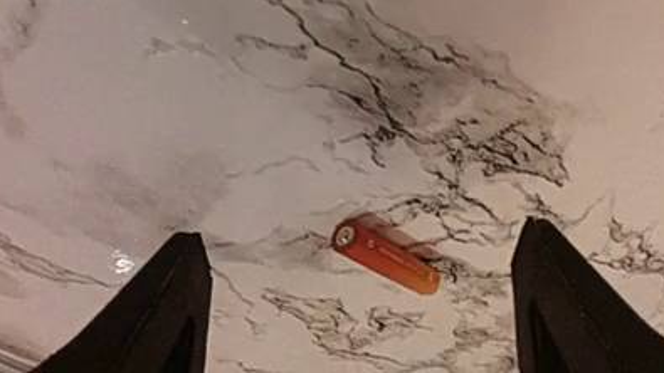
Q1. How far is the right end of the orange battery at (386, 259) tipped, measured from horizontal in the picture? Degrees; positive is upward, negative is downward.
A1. -29

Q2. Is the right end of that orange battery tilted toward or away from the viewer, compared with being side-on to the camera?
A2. Away from the viewer

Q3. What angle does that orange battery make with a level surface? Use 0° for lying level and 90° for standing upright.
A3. 2 deg

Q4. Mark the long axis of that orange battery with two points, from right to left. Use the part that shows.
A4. (438, 287) and (334, 230)

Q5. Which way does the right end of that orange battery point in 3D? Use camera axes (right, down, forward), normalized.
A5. x=0.66, y=0.45, z=0.60

